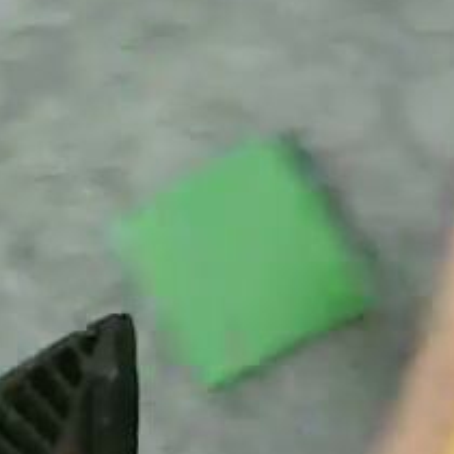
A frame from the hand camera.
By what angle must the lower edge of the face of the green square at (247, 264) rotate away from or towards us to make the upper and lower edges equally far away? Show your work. Normal (right, down, forward): (-0.08, 0.01, -1.00)
Result: Turn it 3 degrees towards us.
